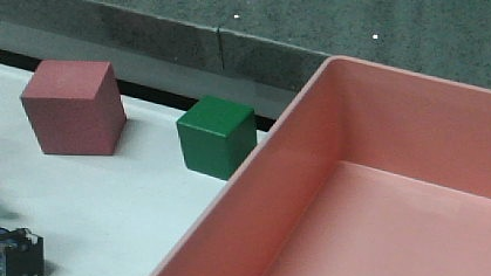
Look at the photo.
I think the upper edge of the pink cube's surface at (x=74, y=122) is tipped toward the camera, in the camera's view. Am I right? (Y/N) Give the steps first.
Normal (right, down, forward): x=-0.09, y=0.60, z=-0.80
Result: Y
